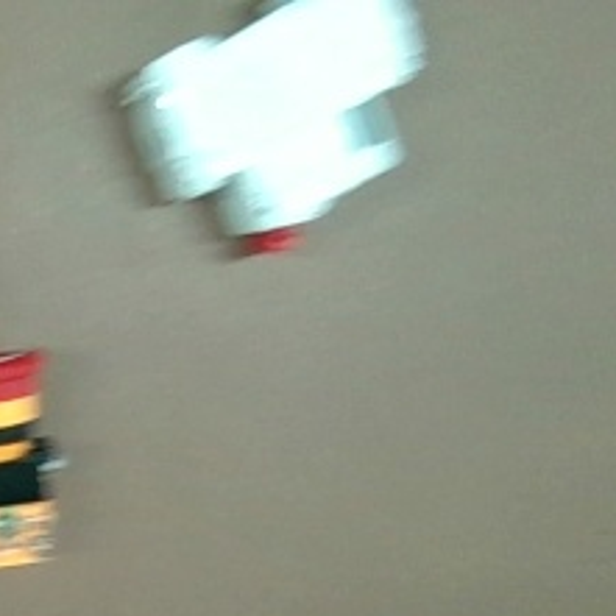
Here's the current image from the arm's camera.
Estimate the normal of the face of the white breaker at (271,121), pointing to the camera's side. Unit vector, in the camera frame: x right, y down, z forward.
[0.36, 0.03, -0.93]

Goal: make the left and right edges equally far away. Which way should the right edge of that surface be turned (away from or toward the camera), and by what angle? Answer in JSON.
{"turn": "toward", "degrees": 19}

